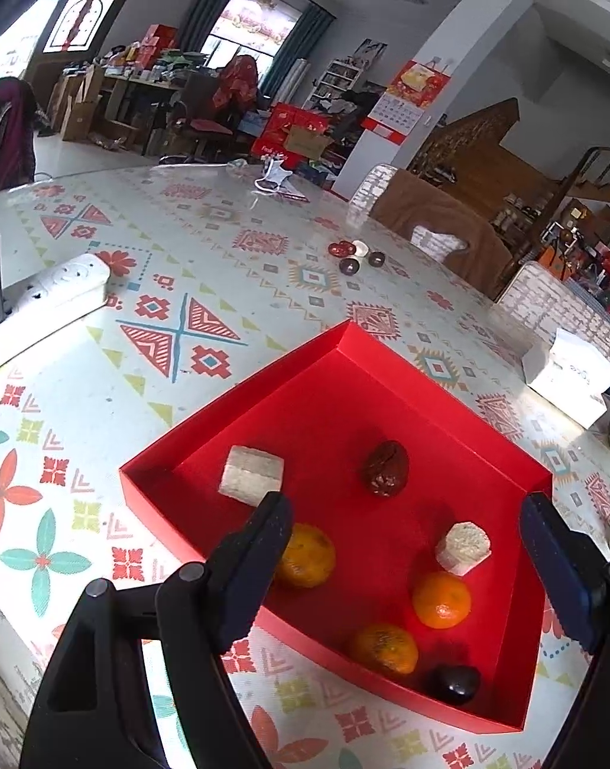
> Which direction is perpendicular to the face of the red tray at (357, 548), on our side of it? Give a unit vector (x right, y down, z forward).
(0.34, -0.68, -0.64)
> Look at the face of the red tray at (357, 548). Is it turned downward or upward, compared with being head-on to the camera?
Up.
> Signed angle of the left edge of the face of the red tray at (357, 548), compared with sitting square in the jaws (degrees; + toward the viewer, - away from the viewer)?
30
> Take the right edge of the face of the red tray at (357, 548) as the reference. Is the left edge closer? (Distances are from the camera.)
Yes.
